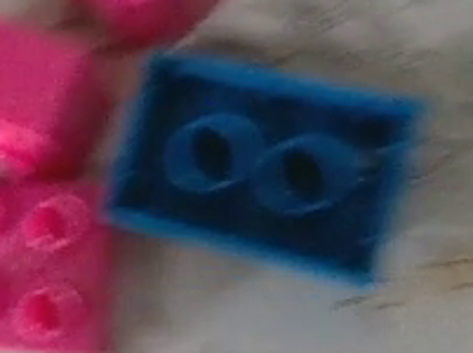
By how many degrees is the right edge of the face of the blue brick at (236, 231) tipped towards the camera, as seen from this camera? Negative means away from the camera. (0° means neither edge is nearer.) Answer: 5
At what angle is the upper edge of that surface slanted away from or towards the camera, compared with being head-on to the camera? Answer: 6° away from the camera
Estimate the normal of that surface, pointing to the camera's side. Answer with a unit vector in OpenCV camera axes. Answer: x=-0.09, y=-0.17, z=-0.98
